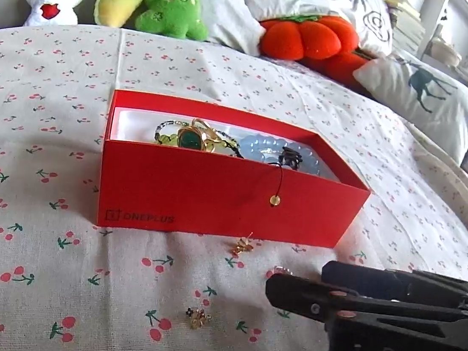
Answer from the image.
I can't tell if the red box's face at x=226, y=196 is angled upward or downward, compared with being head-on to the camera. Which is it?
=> Down
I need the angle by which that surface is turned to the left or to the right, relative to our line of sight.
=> 16° right
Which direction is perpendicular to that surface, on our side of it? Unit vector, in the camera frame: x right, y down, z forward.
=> (0.24, 0.53, -0.82)
